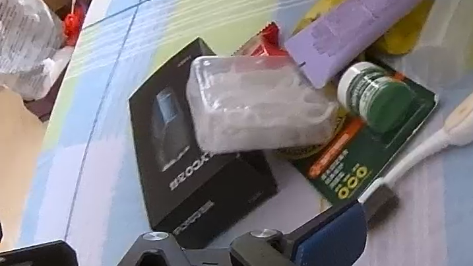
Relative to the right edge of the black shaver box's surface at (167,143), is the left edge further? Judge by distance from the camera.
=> yes
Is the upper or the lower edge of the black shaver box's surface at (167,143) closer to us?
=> the lower edge
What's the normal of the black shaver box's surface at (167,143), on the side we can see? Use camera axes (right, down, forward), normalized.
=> (-0.59, -0.46, -0.66)
